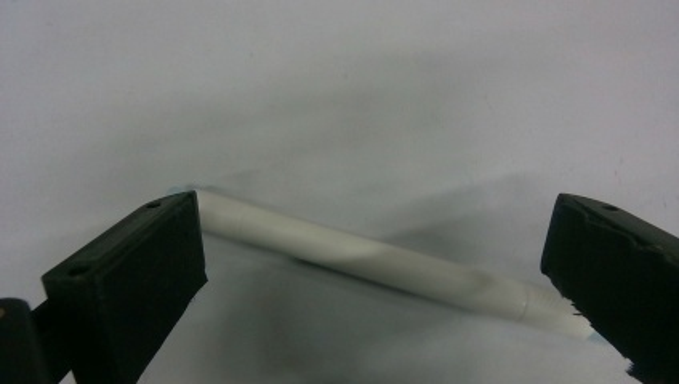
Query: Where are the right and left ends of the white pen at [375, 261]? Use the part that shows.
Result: [594, 325] and [191, 206]
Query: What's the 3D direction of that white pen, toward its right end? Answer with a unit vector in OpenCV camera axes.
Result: (0.96, 0.27, -0.09)
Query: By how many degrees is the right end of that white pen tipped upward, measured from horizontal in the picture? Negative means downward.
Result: -16
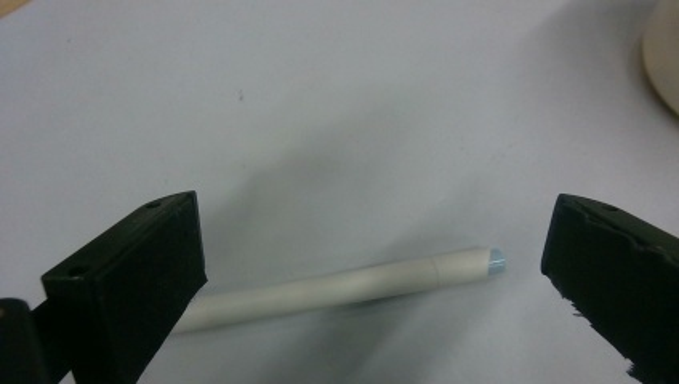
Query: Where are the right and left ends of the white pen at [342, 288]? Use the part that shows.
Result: [505, 259] and [173, 318]
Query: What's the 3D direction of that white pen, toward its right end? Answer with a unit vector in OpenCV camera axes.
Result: (0.98, -0.18, -0.01)
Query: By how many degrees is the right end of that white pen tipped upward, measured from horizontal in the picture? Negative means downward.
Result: 10
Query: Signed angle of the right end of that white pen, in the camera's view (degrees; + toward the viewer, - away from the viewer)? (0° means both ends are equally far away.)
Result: 3
